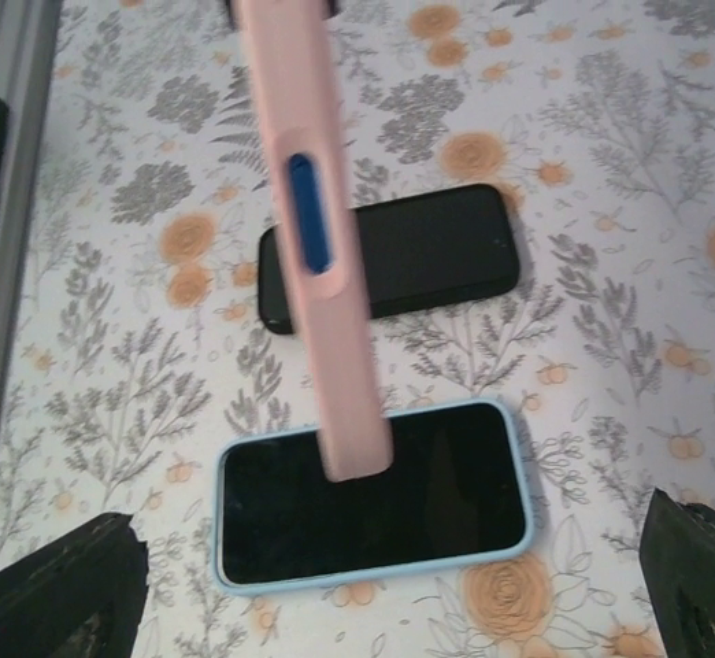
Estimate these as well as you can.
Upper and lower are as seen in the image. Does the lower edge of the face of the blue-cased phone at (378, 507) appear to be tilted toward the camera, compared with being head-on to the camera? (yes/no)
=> Yes.
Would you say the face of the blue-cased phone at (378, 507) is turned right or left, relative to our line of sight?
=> Left.
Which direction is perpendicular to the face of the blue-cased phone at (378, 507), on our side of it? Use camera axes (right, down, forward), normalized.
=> (-0.24, -0.47, -0.85)
